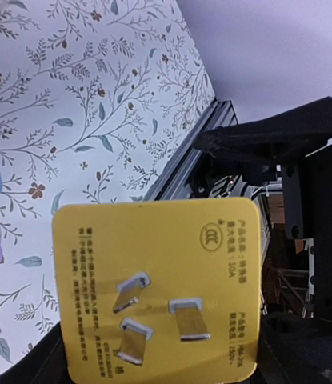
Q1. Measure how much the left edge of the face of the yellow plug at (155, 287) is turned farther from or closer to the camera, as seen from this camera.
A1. 1 deg closer to the camera

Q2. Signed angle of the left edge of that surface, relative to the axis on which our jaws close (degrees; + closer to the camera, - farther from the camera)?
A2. 2

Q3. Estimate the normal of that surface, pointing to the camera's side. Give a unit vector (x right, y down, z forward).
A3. [0.05, -0.06, -1.00]

